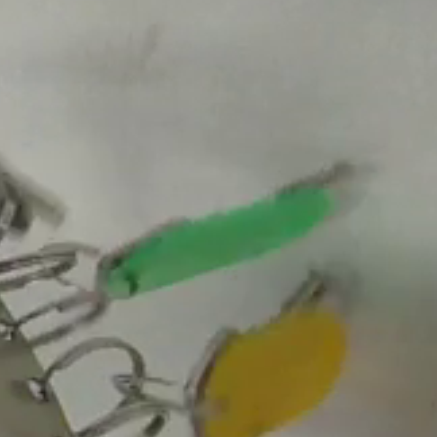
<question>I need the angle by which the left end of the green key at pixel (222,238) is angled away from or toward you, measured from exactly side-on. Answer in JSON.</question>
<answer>{"direction": "away", "degrees": 28}</answer>
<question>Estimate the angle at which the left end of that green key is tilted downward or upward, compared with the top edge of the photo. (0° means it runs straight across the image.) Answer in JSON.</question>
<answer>{"direction": "down", "degrees": 20}</answer>
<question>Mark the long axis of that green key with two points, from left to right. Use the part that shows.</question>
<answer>(99,283) and (360,189)</answer>
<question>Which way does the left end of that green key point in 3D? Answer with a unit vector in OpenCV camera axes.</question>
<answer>x=-0.80, y=0.38, z=0.47</answer>
